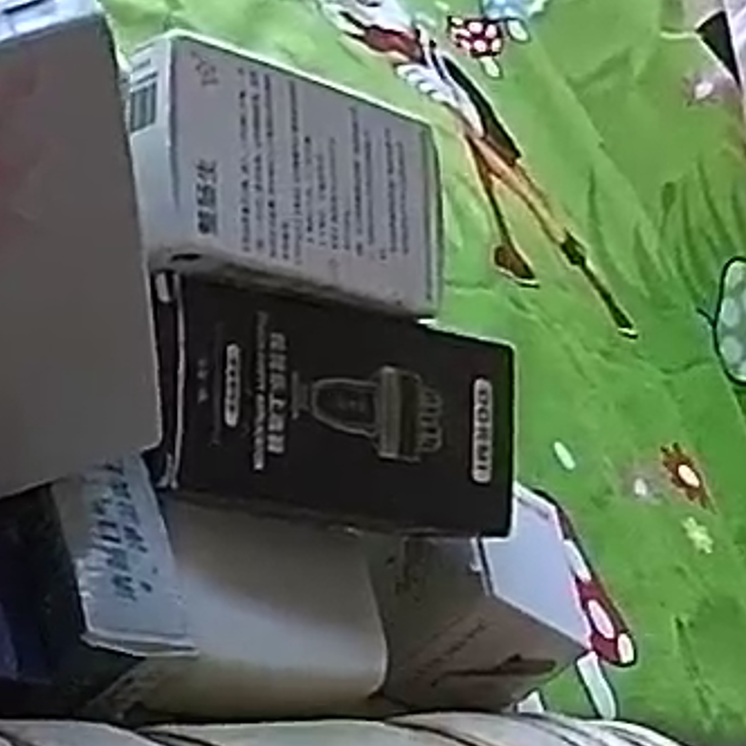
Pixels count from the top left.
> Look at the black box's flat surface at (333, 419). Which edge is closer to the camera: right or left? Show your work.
Normal (right, down, forward): (0.58, -0.11, -0.81)
Result: the left edge
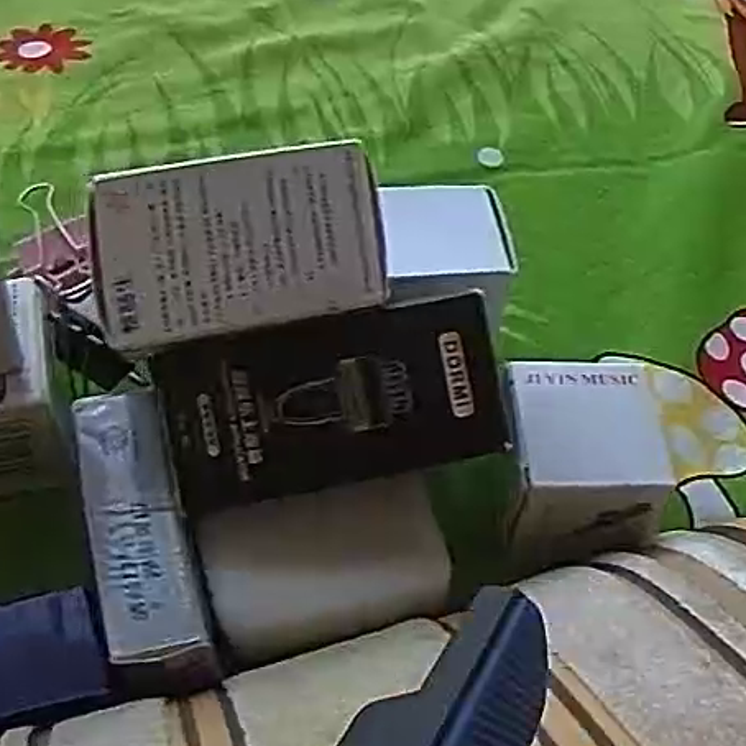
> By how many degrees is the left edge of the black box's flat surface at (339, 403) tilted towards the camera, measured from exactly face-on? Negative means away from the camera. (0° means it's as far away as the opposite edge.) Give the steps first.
Normal (right, down, forward): (-0.01, -0.01, -1.00)
Result: -3
